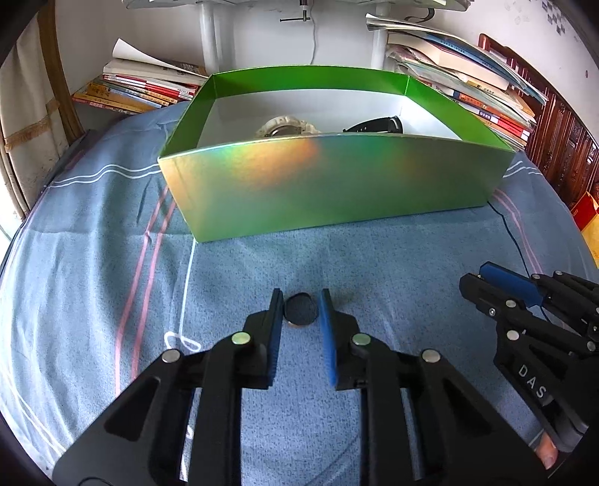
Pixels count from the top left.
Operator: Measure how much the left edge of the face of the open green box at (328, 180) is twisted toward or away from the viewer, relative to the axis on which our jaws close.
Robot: 10° toward
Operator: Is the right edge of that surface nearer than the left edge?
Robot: no
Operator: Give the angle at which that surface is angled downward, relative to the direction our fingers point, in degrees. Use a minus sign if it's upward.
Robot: 39
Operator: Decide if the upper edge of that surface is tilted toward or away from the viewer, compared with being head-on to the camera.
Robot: toward
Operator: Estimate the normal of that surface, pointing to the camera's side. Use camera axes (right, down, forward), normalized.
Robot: [0.18, 0.81, -0.56]
